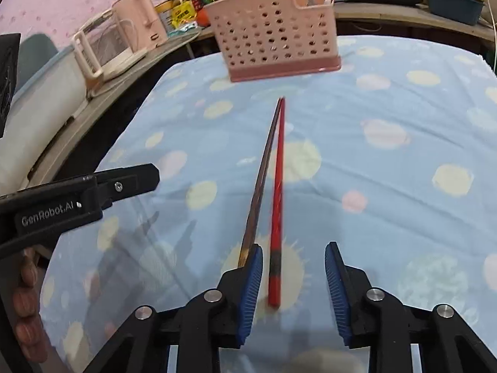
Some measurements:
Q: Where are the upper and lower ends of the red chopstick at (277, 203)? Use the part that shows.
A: (283, 97) and (274, 308)
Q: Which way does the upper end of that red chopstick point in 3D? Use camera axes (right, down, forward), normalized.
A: x=0.11, y=-0.78, z=0.62
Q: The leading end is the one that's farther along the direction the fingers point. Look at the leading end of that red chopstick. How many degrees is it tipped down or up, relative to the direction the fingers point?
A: 38 degrees up
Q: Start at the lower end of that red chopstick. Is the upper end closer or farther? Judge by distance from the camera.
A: farther
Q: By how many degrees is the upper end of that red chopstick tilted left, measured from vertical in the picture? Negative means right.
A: -2
